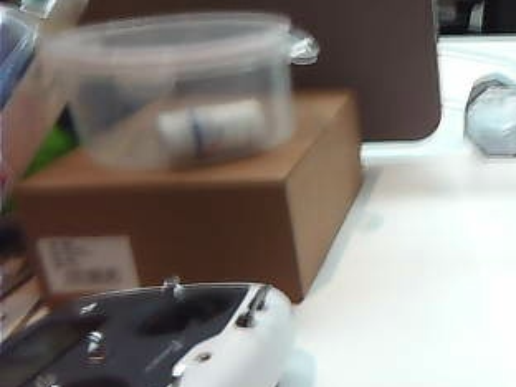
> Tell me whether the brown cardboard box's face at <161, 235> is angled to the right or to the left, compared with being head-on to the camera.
left
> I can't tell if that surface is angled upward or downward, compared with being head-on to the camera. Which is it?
down
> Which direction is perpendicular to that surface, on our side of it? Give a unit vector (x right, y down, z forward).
(-0.29, 0.41, -0.87)
